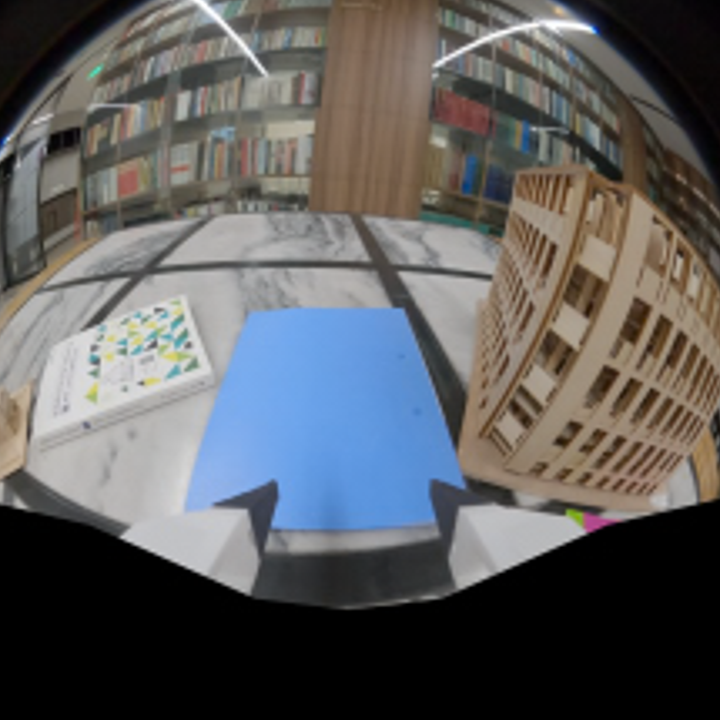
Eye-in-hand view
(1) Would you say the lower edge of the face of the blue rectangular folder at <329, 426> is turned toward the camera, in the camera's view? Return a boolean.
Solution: True
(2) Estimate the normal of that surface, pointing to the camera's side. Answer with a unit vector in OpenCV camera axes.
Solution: [0.09, -0.76, -0.64]
